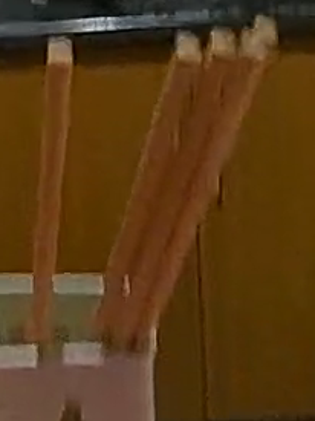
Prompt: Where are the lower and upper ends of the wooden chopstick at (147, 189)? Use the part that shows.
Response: (98, 342) and (195, 35)

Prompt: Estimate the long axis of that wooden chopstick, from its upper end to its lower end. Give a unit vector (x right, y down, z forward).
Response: [-0.25, 0.74, 0.63]

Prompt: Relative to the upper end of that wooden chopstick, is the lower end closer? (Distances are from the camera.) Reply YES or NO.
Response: NO

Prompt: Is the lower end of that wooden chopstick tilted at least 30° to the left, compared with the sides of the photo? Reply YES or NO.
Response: NO

